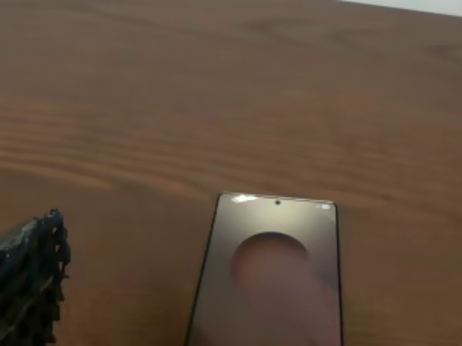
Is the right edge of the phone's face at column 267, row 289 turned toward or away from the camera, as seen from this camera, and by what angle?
5° away
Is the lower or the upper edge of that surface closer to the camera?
lower
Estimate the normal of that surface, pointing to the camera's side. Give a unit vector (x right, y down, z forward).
[0.03, -0.70, -0.71]
